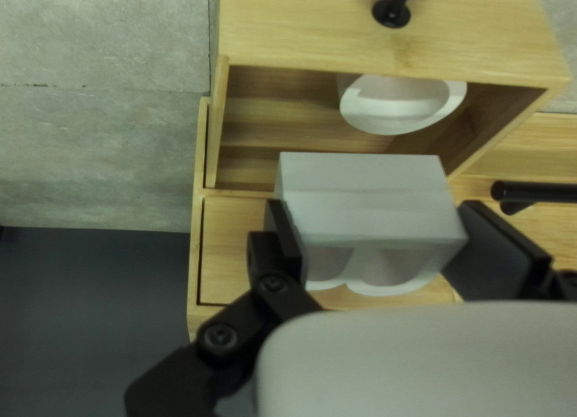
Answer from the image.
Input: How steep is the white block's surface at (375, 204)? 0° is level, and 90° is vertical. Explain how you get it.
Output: Normal (right, down, forward): [0.14, -0.58, -0.80]
Up: [0.04, 0.91, -0.40]
Result: 79°
